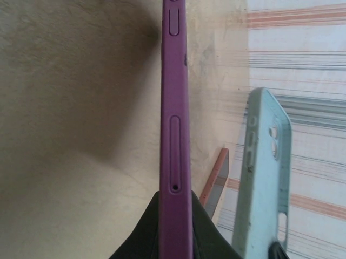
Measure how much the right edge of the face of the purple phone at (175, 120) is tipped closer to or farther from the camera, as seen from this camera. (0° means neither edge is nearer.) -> Farther by 5 degrees.
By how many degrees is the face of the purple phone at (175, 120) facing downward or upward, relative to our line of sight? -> Up by 19 degrees.
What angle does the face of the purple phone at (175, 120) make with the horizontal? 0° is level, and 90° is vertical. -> 65 degrees.
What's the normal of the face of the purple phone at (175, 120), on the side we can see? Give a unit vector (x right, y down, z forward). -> [0.08, -0.29, -0.95]
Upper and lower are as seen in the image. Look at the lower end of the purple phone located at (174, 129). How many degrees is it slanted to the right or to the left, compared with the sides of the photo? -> Right by 1 degree.
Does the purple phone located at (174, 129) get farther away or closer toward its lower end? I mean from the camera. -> Closer.
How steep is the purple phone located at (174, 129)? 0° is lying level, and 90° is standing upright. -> 17 degrees.
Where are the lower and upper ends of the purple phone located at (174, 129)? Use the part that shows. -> (176, 258) and (172, 0)
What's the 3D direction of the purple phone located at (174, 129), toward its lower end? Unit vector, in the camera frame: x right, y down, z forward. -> [0.01, 0.96, -0.29]
